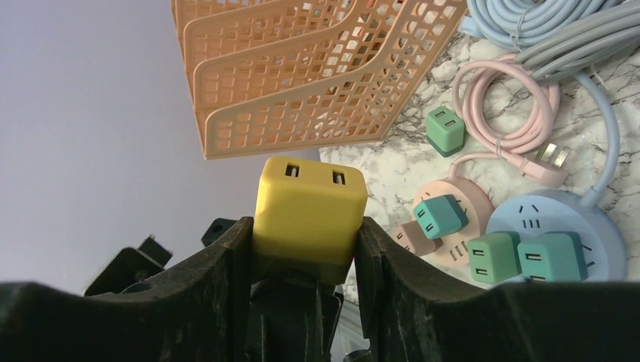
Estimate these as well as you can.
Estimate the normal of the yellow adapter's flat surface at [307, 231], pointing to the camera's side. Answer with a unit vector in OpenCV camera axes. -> x=-0.01, y=0.45, z=-0.89
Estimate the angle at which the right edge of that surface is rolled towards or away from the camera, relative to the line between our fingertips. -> 1 degree towards.
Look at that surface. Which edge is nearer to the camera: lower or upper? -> Upper.
